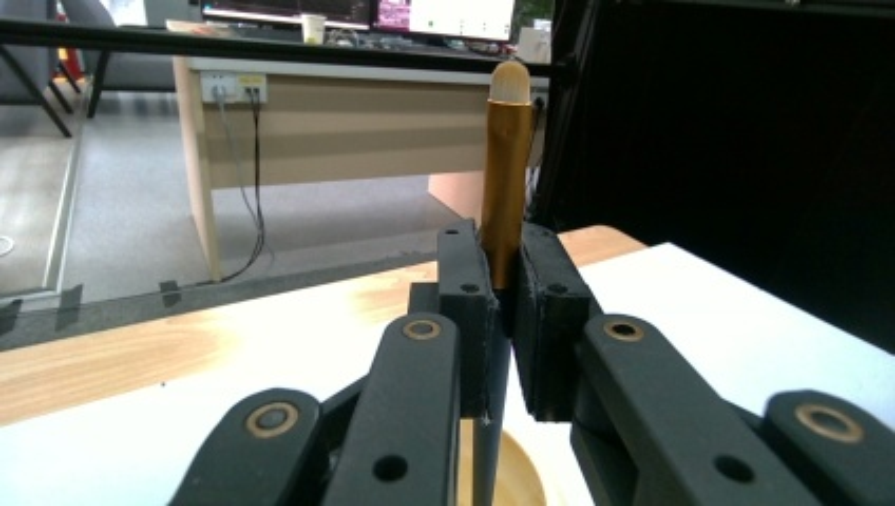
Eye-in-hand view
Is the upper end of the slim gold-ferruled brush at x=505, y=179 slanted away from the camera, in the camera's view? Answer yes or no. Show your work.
Ends: upper x=514, y=62; lower x=497, y=288
Axis, lower to upper (right, down, forward): x=0.03, y=-0.94, z=-0.35
Result: No

